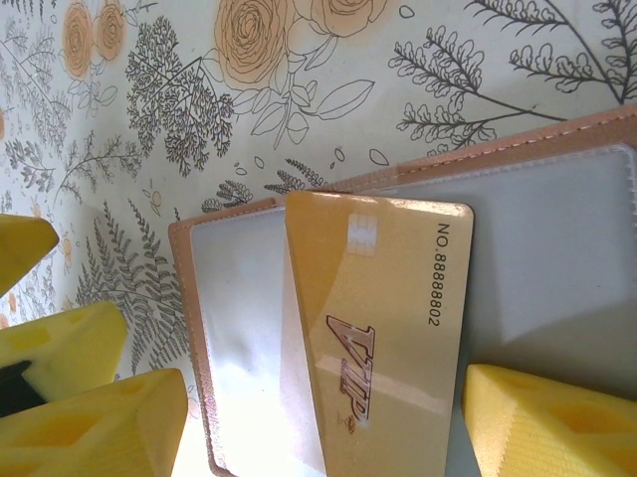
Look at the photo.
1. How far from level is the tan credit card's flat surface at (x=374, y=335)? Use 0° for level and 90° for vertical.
4 deg
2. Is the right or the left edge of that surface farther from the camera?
Left
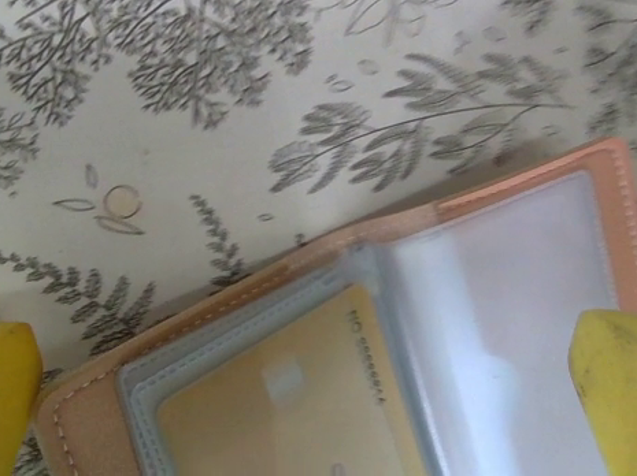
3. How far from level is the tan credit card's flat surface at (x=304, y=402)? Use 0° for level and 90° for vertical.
1 deg
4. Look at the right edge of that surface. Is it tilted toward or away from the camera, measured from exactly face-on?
Away
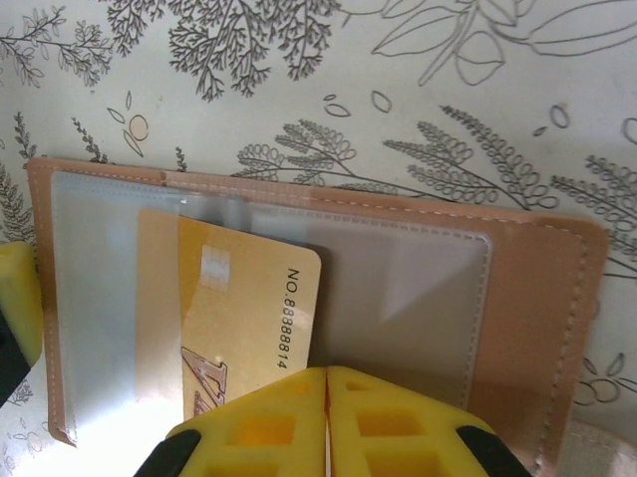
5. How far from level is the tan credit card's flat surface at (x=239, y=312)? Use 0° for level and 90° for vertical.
3 deg
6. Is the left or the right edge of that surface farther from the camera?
Left
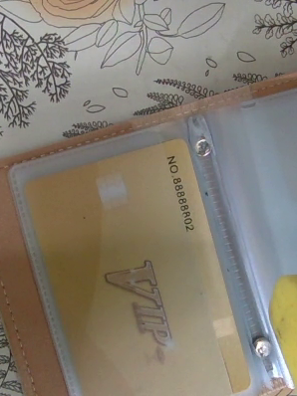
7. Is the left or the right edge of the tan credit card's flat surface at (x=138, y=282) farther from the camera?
Right
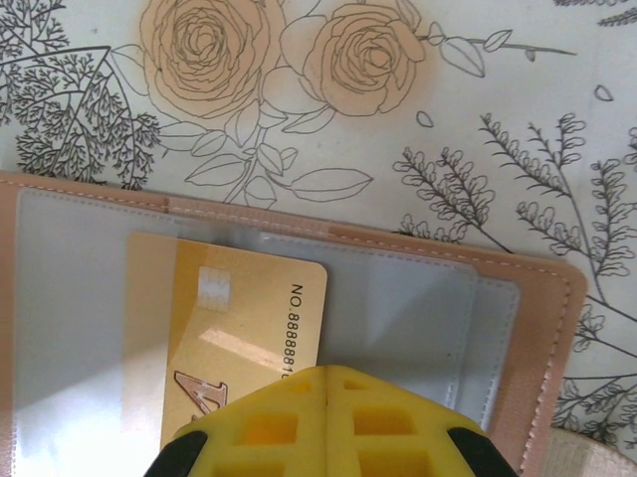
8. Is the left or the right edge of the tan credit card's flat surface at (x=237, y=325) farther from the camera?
Left
